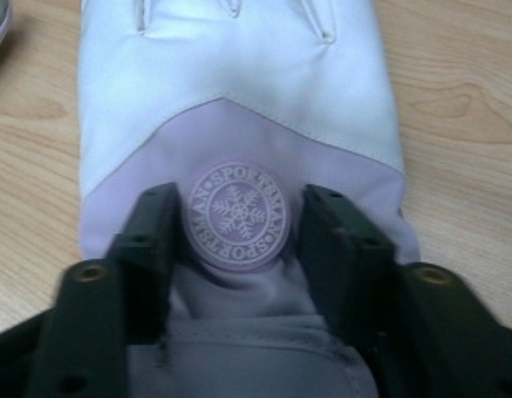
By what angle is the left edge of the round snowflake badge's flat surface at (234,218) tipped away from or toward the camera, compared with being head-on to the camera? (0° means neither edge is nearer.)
3 degrees toward the camera
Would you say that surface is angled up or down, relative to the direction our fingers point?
up
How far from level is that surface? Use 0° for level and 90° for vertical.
18 degrees
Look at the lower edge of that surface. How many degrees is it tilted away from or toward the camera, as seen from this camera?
1 degree toward the camera
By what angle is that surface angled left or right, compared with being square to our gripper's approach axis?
3 degrees left
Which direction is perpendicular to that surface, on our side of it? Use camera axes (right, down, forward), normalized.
(0.11, -0.06, -0.99)
